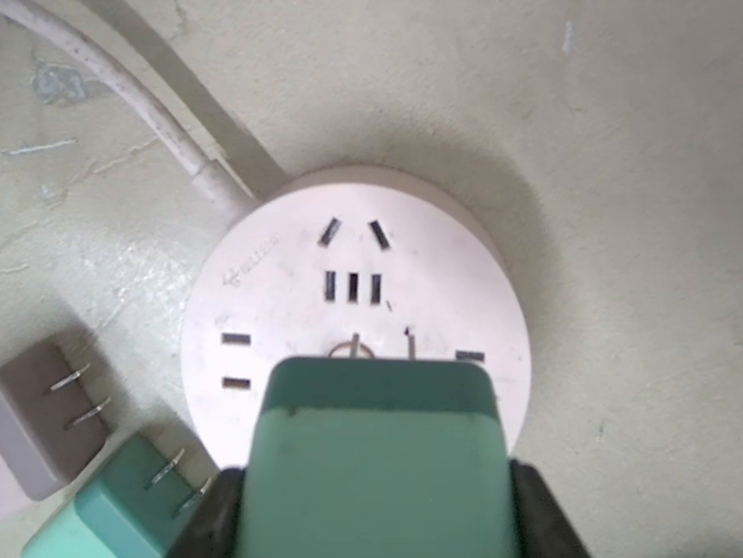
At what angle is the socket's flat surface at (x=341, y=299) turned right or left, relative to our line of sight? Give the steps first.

Normal (right, down, forward): x=-0.09, y=0.31, z=-0.95
Result: Left by 9 degrees

